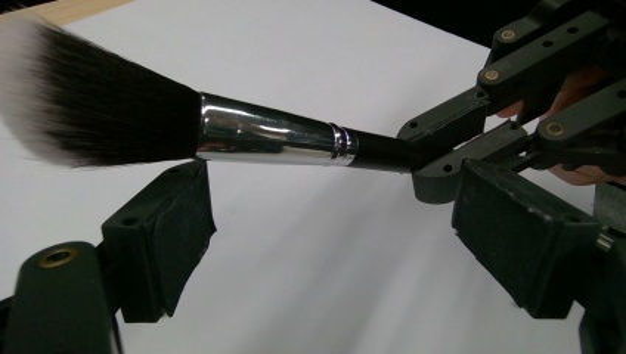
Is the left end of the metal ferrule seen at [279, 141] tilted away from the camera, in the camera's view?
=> No.
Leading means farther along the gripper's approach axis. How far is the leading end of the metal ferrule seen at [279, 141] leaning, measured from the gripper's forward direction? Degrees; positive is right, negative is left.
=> 62
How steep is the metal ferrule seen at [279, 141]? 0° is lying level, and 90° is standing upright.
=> 16 degrees.
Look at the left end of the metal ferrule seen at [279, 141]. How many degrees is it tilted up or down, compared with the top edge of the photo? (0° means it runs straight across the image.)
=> 6 degrees up.
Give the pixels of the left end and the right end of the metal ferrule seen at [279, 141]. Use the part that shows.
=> [198, 132] and [356, 149]
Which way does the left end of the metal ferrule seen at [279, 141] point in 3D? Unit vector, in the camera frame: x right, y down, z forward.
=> (-0.87, -0.04, -0.49)
